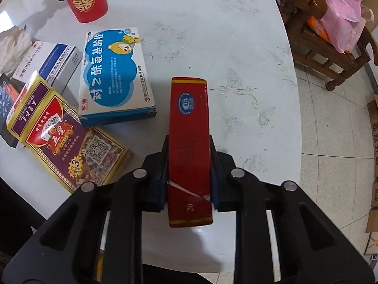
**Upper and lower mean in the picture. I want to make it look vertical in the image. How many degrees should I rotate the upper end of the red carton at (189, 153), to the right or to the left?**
Turn it to the right by 1 degree

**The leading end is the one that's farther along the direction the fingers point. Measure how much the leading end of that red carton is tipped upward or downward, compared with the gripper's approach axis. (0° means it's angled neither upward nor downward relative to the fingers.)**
Upward by 48 degrees

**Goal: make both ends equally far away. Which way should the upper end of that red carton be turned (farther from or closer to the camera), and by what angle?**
Turn it closer to the camera by 11 degrees

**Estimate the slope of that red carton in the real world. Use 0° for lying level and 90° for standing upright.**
0 degrees

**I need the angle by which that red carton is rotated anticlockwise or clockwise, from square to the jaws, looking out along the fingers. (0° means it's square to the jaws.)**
Anticlockwise by 2 degrees

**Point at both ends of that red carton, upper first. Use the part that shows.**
(188, 76) and (191, 227)

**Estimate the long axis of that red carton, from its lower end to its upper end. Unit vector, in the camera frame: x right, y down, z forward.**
x=-0.02, y=-0.98, z=0.22

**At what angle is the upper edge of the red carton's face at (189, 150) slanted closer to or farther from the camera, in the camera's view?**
Farther from the camera by 10 degrees

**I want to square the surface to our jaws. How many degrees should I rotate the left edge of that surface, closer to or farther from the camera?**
Turn it farther from the camera by 5 degrees

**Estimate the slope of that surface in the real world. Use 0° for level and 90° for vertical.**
3 degrees

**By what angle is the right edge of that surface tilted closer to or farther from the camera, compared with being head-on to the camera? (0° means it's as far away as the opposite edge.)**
Farther from the camera by 5 degrees

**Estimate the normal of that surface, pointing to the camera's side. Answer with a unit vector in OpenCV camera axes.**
x=0.09, y=-0.22, z=-0.97

